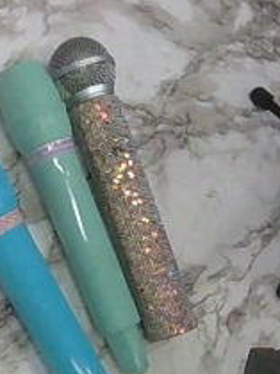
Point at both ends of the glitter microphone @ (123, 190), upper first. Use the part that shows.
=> (67, 40) and (176, 335)
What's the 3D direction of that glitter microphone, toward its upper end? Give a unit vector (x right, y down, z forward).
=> [-0.35, -0.93, 0.09]
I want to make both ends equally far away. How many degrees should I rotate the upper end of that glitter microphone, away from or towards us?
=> Turn it 5 deg towards us.
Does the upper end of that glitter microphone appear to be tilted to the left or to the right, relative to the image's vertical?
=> Left.
